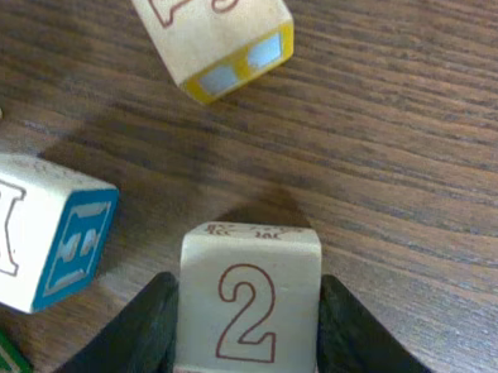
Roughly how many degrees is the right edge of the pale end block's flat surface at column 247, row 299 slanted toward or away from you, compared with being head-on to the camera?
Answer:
toward by 3 degrees
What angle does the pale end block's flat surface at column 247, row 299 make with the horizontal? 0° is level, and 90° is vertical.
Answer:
3 degrees
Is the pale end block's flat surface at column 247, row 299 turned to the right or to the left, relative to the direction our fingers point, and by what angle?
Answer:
left by 4 degrees
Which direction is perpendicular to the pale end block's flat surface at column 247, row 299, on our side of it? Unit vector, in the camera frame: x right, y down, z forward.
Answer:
[-0.05, -0.02, -1.00]
